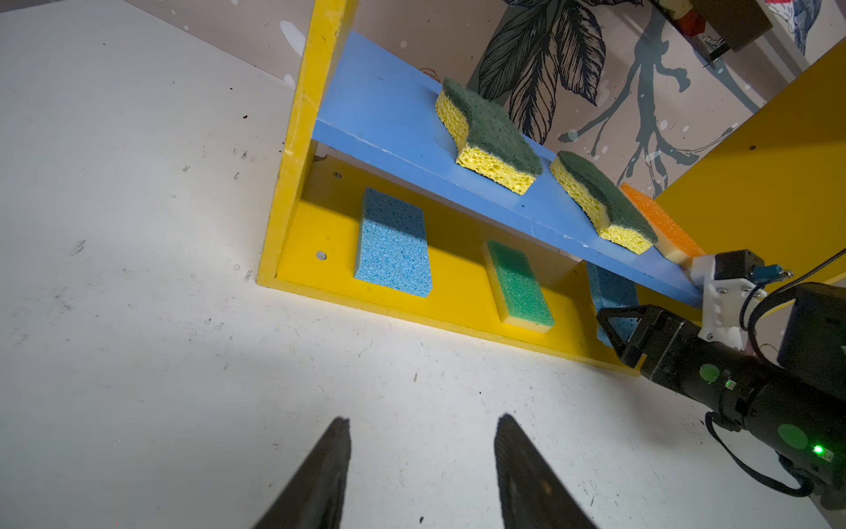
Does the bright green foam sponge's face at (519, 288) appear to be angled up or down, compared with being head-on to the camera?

up

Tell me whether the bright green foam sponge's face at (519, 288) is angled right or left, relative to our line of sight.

right

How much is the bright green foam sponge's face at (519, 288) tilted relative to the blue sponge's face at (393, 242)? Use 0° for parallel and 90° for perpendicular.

2 degrees

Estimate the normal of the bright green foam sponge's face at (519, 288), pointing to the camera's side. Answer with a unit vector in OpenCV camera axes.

x=0.45, y=-0.63, z=-0.64

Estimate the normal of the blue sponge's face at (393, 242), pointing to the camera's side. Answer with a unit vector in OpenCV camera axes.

x=0.48, y=-0.62, z=-0.63

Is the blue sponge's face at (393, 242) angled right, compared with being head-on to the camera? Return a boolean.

true

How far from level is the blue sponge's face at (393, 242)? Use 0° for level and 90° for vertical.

1 degree

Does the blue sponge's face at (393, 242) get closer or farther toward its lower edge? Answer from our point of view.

closer

